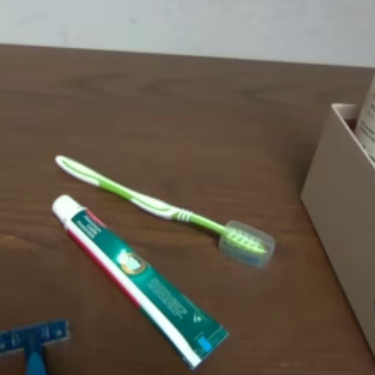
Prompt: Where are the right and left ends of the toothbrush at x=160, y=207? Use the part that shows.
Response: x=272, y=253 and x=53, y=162

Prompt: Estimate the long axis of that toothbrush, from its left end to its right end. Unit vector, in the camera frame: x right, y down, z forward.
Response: [0.89, 0.34, -0.30]

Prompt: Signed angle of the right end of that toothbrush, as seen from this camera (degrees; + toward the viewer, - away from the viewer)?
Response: 21

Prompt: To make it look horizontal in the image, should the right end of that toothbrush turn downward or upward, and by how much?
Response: Turn it 23° up

